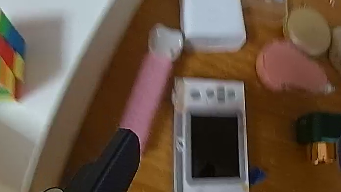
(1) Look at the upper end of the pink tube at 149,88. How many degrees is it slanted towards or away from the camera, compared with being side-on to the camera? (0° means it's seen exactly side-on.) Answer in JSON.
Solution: {"direction": "away", "degrees": 13}
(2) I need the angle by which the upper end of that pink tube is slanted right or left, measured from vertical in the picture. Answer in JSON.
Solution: {"direction": "right", "degrees": 20}
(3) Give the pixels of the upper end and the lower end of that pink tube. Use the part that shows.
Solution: 172,28 and 128,149
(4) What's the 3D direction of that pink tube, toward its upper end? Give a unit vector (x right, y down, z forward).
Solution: (0.33, -0.92, 0.21)
